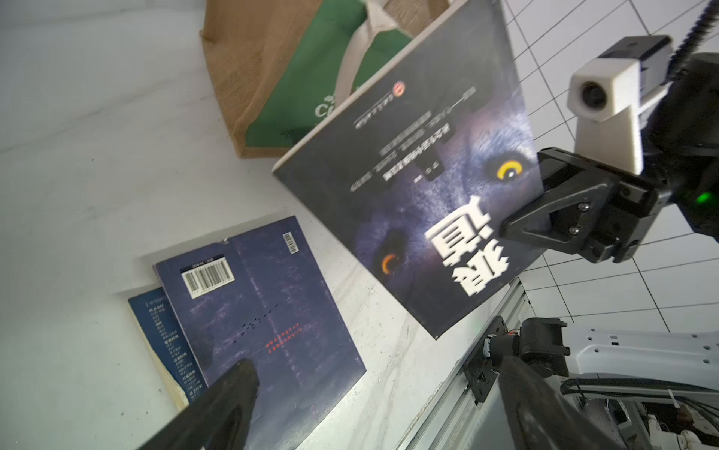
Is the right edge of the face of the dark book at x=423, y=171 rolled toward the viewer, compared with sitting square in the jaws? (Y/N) N
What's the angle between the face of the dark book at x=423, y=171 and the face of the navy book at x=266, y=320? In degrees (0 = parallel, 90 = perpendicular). 52°
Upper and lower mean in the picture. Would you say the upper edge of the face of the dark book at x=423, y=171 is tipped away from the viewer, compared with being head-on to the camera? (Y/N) N
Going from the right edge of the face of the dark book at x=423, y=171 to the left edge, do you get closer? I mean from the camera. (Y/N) Y
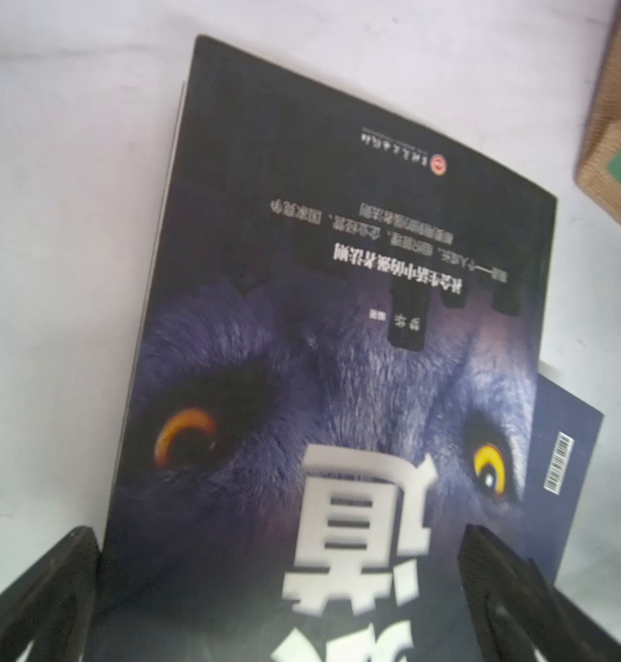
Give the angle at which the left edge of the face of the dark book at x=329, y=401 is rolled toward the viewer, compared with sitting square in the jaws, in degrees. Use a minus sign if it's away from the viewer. 19
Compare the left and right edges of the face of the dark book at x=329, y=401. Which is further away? the right edge
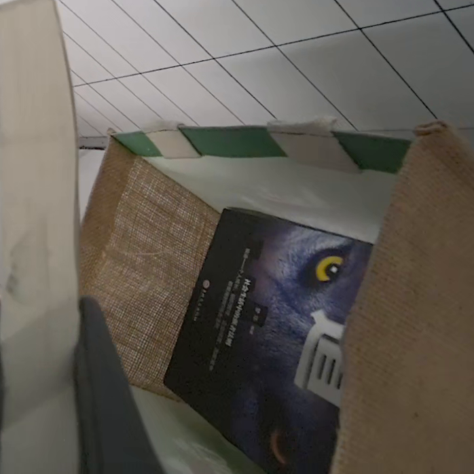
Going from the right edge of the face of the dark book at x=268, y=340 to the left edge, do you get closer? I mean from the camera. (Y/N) N
